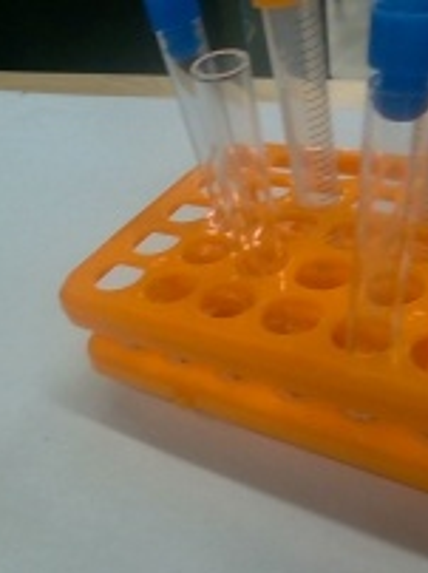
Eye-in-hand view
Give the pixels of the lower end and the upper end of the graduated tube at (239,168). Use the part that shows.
(263,275) and (213,51)
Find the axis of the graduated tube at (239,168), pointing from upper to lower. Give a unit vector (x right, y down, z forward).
(0.21, 0.66, 0.72)
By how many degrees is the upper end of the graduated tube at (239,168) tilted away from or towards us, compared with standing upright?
11 degrees towards us
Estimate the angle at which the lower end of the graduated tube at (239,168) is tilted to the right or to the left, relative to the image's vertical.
13 degrees to the right
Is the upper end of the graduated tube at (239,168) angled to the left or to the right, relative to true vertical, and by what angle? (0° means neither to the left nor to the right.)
3 degrees to the left
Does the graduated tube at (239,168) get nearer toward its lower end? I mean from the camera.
No
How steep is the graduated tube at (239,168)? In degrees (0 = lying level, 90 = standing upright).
78 degrees
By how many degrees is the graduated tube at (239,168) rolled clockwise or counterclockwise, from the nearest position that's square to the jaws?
16 degrees counterclockwise
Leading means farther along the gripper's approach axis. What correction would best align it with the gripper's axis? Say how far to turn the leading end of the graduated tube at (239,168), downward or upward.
Turn it 55 degrees upward
